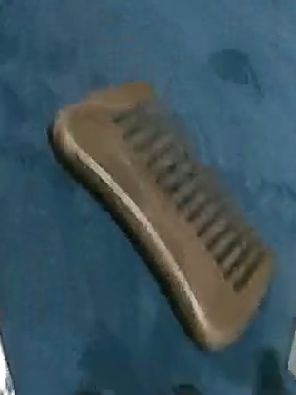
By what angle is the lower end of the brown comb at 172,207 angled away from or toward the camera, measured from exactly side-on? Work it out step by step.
Ends: lower 251,328; upper 85,91
Axis, upper to lower (right, down, forward): (0.59, 0.81, 0.01)
Result: Away from the camera by 3 deg.
